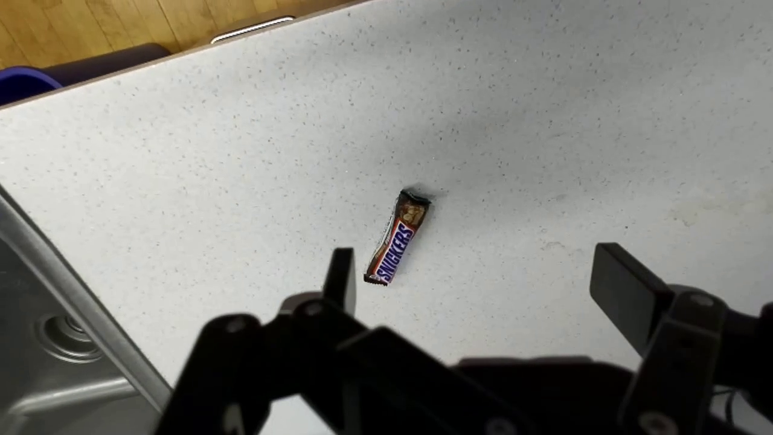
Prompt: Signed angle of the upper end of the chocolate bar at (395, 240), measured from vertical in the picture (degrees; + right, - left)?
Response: 26

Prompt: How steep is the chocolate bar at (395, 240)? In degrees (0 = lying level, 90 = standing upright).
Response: 4°.

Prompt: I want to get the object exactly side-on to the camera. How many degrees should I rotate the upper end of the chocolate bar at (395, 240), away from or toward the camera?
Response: Turn it away from the camera by 27°.

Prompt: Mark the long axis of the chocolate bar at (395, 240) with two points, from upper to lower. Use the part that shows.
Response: (418, 195) and (373, 285)

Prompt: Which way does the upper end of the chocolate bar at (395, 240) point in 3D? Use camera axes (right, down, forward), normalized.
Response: (0.39, -0.82, -0.41)

